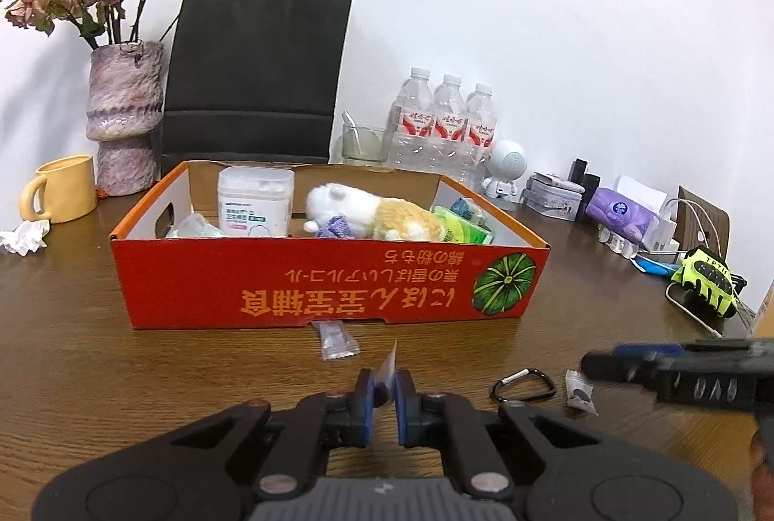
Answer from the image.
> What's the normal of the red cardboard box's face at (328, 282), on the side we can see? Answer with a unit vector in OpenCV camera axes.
[0.27, 0.51, -0.82]
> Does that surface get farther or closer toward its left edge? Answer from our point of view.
closer
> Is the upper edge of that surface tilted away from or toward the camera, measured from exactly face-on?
toward
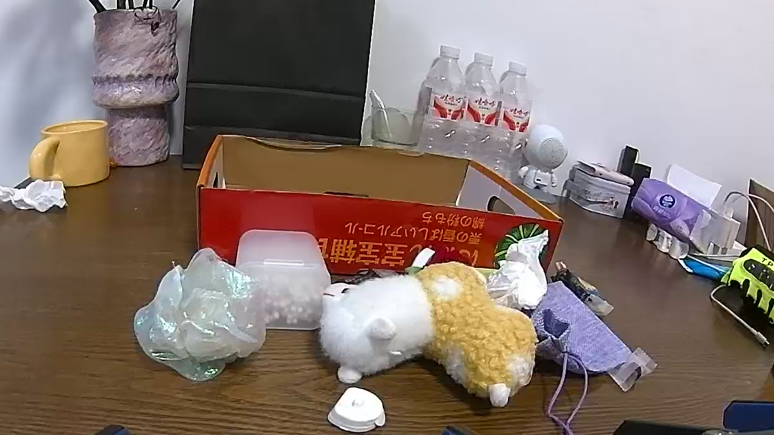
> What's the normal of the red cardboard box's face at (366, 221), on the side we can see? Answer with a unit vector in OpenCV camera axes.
[0.23, 0.38, -0.89]
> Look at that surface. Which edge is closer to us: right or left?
left
